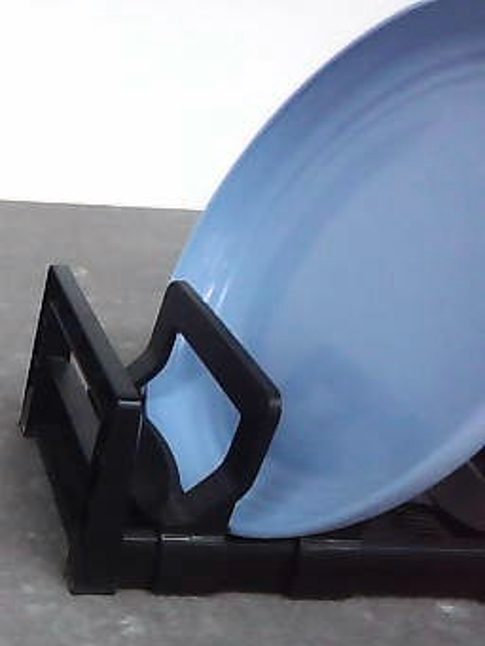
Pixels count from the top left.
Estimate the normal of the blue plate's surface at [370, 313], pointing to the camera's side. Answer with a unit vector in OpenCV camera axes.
[-0.77, -0.37, -0.52]
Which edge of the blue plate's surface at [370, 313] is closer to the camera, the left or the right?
the right edge
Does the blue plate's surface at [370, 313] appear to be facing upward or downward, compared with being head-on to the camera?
up
